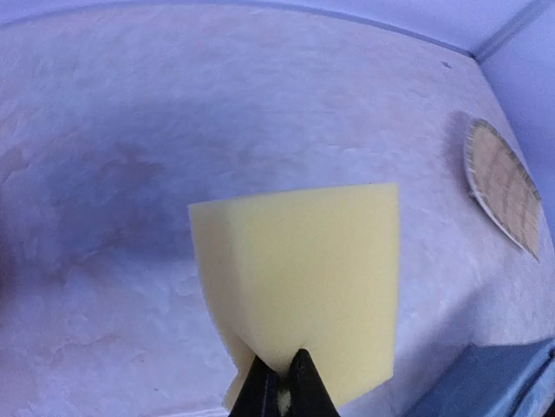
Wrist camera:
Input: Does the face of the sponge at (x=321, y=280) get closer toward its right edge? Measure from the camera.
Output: No
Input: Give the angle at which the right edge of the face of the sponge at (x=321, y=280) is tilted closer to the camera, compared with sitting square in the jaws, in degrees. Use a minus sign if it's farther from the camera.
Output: -30
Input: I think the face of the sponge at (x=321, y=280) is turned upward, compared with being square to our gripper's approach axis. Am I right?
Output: Yes
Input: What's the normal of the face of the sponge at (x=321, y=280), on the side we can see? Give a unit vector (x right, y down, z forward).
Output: (0.49, 0.01, -0.87)
